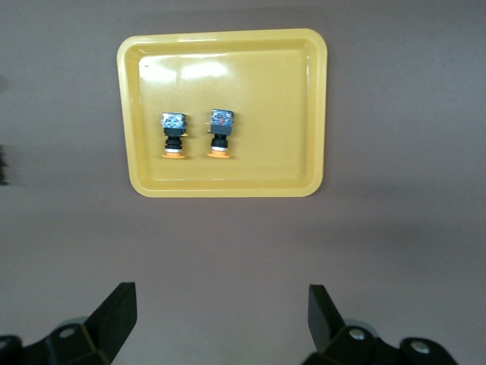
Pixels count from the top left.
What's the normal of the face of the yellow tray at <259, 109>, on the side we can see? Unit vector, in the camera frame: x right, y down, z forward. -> [-0.08, 0.23, -0.97]
